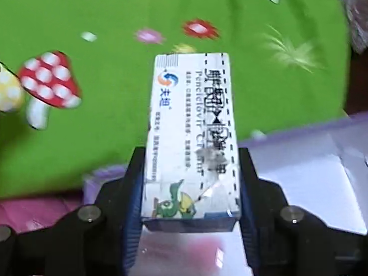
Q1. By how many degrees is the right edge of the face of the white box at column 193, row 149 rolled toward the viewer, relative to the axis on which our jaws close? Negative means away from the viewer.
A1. 3

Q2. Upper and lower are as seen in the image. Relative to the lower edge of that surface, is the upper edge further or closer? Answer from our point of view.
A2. Further.

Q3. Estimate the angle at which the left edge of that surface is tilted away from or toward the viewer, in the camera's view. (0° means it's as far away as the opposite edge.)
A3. Away from the viewer by 2 degrees.

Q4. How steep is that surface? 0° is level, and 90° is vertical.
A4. 12 degrees.

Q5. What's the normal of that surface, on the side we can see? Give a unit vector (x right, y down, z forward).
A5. x=-0.06, y=-0.45, z=-0.89

